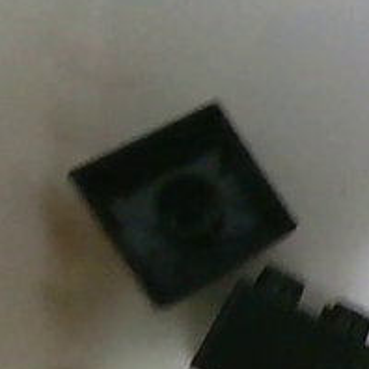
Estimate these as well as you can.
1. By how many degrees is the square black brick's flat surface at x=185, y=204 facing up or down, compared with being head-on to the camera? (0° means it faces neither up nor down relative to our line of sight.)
up by 11°
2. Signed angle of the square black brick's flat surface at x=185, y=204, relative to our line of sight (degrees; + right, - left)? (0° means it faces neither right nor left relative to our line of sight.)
-5
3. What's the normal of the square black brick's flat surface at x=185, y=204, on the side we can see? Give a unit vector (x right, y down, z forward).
(-0.08, -0.22, -0.97)
